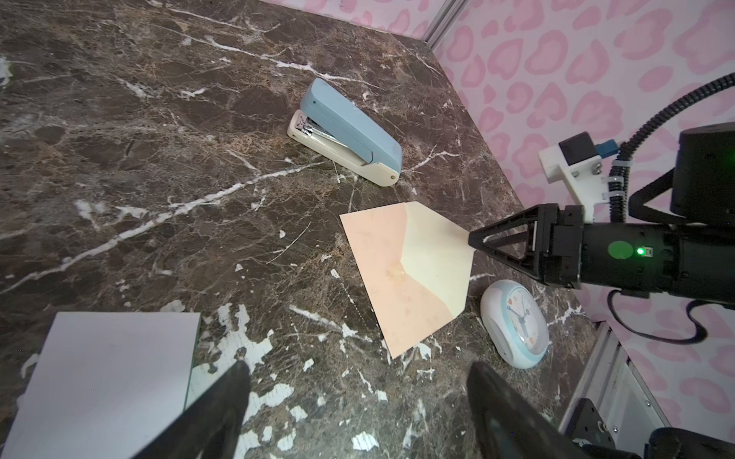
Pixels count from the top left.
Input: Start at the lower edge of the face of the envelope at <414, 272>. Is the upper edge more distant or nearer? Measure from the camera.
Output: More distant
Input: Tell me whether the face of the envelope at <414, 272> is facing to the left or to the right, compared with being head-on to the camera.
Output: To the right
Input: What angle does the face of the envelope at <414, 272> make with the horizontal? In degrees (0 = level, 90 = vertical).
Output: 0°
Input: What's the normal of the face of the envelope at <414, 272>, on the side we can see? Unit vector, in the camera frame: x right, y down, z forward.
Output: (0.49, -0.40, -0.77)
